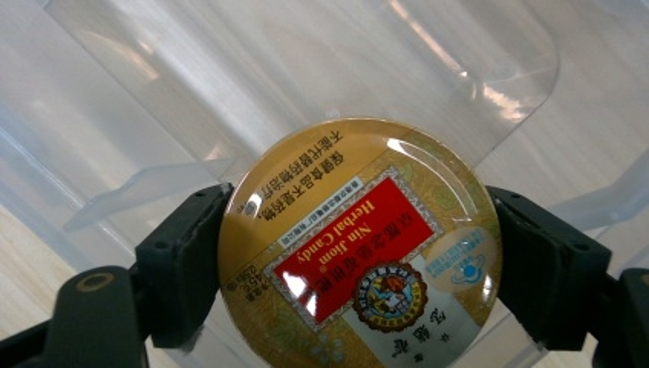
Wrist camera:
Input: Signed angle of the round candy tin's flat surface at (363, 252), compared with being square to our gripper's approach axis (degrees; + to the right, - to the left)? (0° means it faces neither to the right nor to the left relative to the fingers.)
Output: 0
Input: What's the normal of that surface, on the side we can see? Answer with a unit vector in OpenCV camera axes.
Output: [0.01, 0.06, -1.00]
